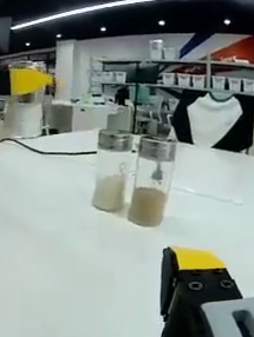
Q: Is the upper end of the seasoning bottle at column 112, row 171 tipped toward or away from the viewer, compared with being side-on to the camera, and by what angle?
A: Toward by 16°
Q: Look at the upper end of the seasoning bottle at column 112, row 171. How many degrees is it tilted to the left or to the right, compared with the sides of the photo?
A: Right by 5°
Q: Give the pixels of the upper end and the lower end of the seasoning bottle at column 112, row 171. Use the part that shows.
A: column 115, row 131 and column 108, row 210
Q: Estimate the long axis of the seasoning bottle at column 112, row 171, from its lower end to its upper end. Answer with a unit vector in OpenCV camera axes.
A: [0.09, -0.96, -0.25]
